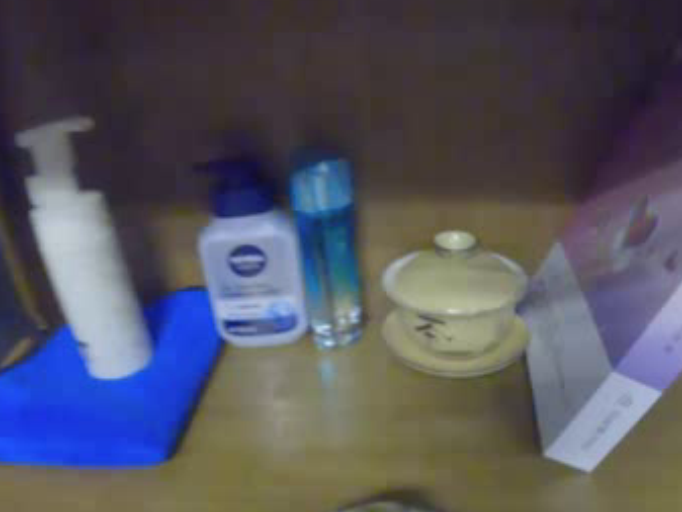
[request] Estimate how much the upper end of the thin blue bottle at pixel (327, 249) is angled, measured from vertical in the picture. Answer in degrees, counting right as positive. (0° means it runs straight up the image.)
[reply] -7
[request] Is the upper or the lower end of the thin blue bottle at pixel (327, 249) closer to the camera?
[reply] The upper end.
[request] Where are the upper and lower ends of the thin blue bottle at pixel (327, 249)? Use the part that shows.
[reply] (315, 151) and (340, 347)
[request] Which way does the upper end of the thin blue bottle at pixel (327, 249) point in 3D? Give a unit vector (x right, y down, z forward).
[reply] [-0.09, -0.85, -0.52]
